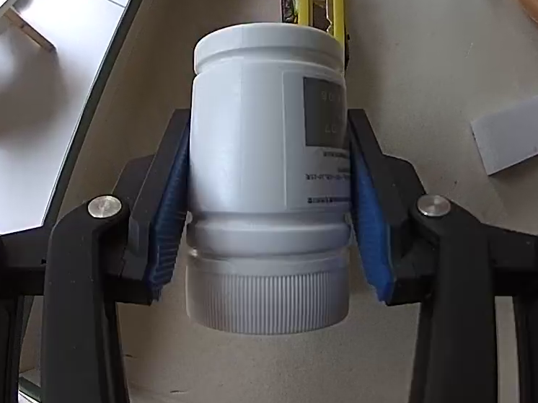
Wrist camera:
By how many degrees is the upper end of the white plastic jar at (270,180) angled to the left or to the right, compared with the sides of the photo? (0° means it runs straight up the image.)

0°

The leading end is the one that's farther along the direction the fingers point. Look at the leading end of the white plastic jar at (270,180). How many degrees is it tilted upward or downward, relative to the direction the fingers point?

50° upward

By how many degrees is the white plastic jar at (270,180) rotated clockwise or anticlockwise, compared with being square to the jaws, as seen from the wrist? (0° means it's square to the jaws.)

0°

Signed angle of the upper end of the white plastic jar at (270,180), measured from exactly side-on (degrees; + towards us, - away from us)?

-3

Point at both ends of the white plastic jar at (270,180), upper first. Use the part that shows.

(270,22) and (269,335)

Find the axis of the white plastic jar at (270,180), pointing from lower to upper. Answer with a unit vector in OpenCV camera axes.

[0.00, -1.00, 0.00]

